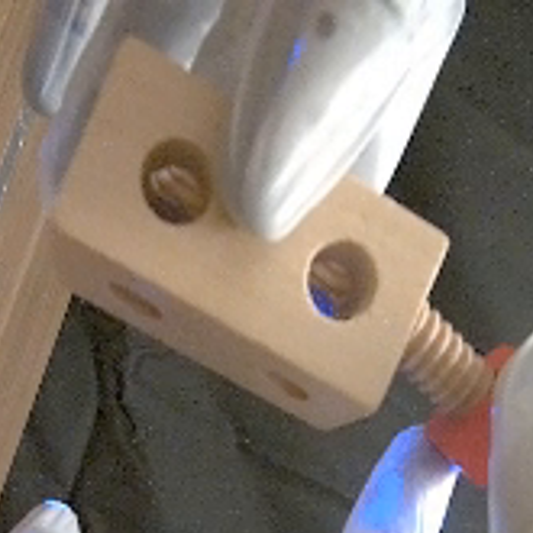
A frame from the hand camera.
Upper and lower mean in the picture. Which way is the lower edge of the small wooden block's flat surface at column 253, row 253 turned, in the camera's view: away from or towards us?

Towards.

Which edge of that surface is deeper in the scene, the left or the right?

Right.

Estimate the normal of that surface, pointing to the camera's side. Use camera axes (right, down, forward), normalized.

x=0.21, y=-0.35, z=-0.91

